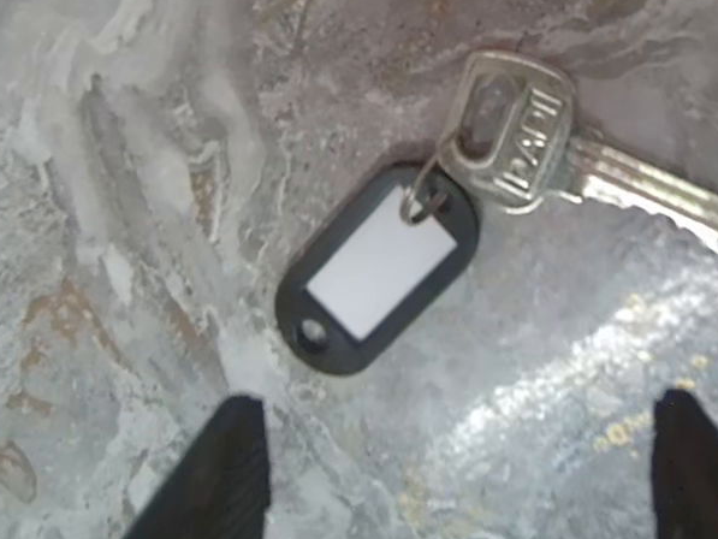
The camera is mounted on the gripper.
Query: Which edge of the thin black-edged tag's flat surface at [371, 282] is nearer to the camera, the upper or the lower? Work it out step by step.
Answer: Normal (right, down, forward): [-0.36, 0.47, -0.81]
Result: upper
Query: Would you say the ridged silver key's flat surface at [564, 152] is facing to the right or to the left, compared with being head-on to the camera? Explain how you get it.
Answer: Normal (right, down, forward): [-0.36, 0.46, -0.81]
Result: left
